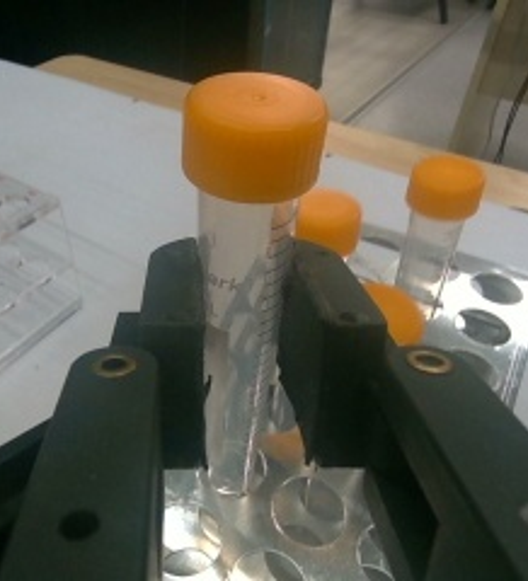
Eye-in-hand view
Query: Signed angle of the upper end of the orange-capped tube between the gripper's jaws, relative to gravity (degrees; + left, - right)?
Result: 1
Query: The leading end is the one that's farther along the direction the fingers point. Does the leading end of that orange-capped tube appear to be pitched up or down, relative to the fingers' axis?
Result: down
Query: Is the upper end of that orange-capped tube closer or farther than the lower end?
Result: closer
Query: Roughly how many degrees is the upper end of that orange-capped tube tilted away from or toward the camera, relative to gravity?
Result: 3° away from the camera
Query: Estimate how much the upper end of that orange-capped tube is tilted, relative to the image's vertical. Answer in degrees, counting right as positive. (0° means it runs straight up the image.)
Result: 2
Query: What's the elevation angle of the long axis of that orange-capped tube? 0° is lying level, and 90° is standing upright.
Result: 87°
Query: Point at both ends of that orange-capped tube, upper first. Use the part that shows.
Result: (251, 73) and (235, 493)
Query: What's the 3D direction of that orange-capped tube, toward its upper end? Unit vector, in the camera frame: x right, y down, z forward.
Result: (0.05, -0.77, -0.63)
